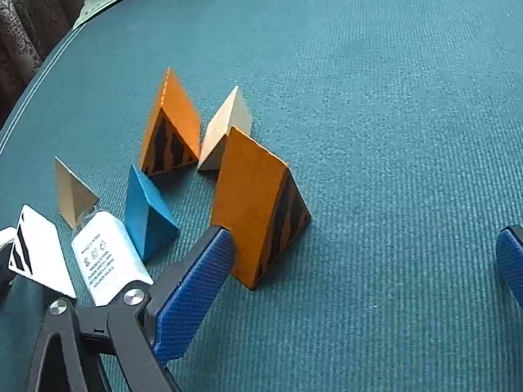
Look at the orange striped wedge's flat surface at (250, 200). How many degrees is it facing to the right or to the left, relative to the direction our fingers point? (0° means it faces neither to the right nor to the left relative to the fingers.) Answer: left by 20 degrees
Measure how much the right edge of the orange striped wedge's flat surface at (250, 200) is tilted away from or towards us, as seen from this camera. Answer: towards by 42 degrees
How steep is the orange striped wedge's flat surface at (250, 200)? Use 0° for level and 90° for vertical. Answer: 43 degrees
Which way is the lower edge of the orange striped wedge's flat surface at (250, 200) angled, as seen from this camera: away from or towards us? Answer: away
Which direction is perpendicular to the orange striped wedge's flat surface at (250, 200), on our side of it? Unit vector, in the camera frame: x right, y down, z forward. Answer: (-0.62, 0.21, -0.75)
